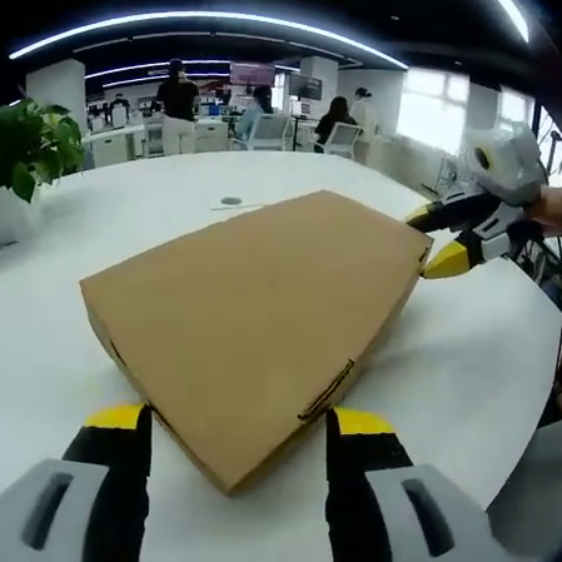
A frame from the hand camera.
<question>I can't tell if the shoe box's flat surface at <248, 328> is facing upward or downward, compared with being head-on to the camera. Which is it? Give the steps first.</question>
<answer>Normal (right, down, forward): x=0.14, y=-0.78, z=-0.61
Result: Upward</answer>
